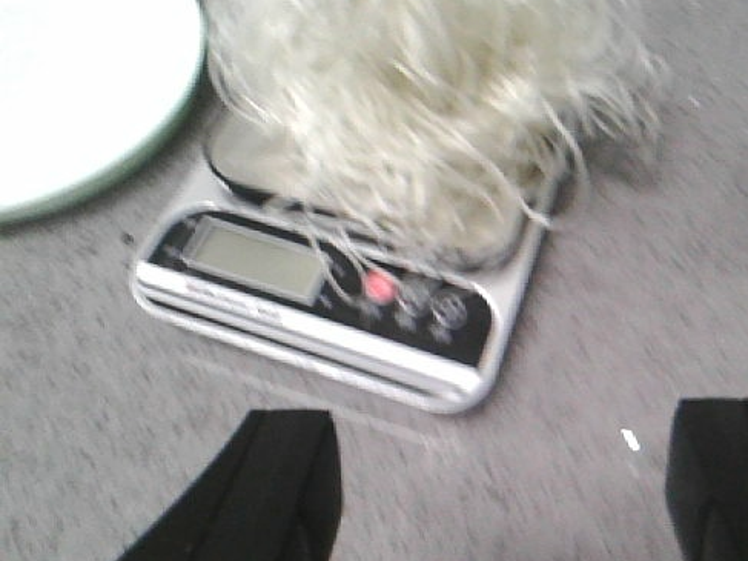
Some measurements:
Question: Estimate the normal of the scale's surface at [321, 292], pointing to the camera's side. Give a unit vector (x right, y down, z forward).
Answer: x=-0.10, y=-0.47, z=-0.88

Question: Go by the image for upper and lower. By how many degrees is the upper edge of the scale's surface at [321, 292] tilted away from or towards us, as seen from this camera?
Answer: Away by 28°

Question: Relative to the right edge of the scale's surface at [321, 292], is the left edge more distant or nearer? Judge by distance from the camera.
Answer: More distant

